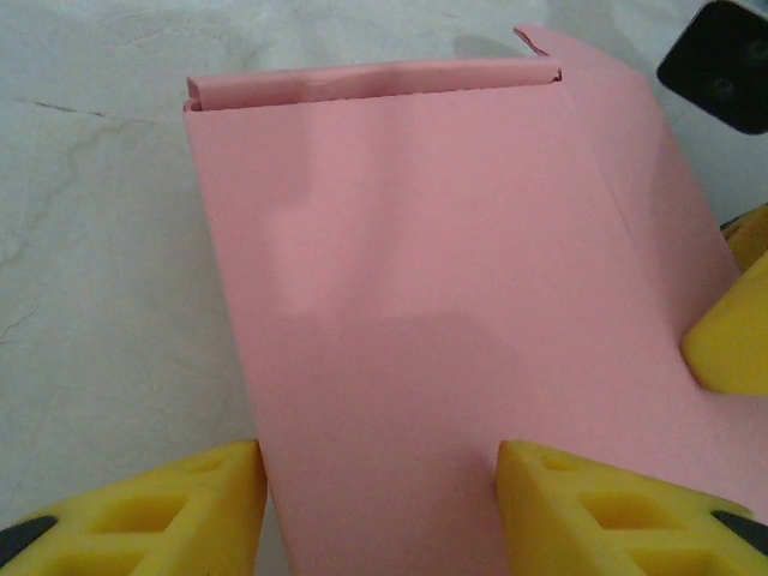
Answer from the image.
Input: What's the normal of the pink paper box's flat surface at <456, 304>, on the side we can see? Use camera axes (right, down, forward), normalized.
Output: x=0.25, y=-0.35, z=-0.90
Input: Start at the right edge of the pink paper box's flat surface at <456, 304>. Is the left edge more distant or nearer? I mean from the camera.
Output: Nearer.
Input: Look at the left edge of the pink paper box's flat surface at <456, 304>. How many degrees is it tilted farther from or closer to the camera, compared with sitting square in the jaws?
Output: 14 degrees closer.
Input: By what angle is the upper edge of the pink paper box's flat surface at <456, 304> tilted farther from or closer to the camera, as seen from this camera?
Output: 20 degrees farther.
